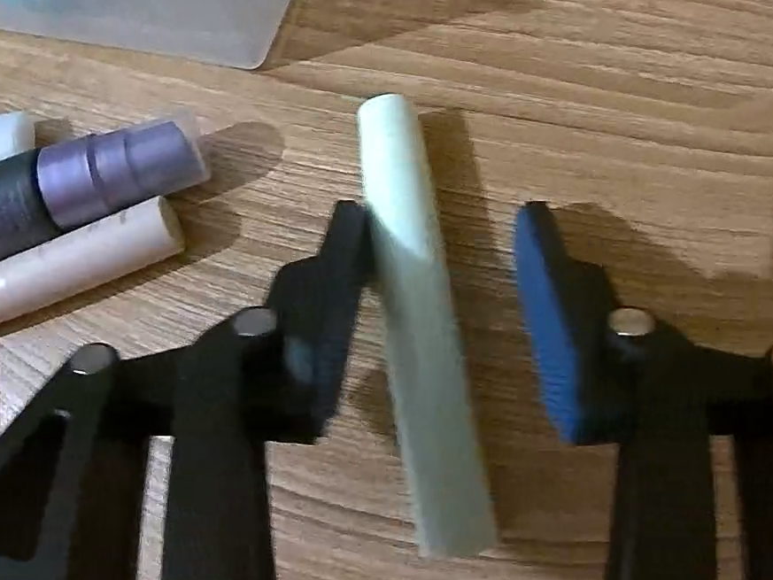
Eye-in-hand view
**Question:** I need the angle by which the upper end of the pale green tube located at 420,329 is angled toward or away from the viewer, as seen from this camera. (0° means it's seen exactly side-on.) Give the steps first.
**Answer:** Ends: upper 385,95; lower 463,556
Axis, lower to upper (right, down, forward): x=-0.13, y=-0.97, z=0.21
Result: Away by 9°

